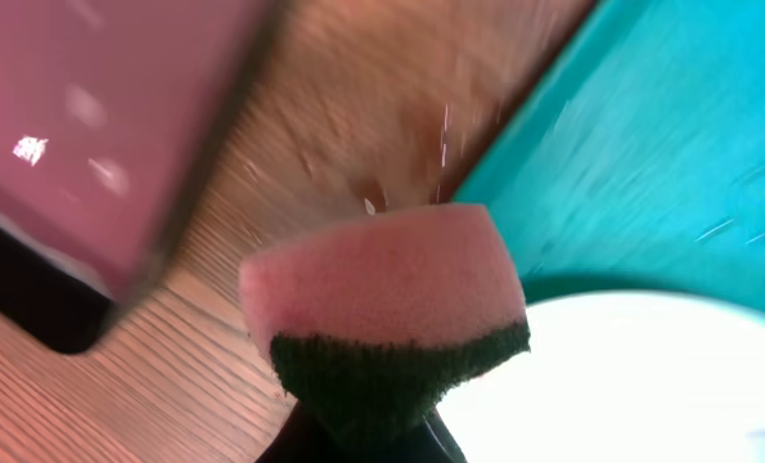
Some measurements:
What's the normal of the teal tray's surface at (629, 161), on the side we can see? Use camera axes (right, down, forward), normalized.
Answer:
[-0.15, 0.23, -0.96]
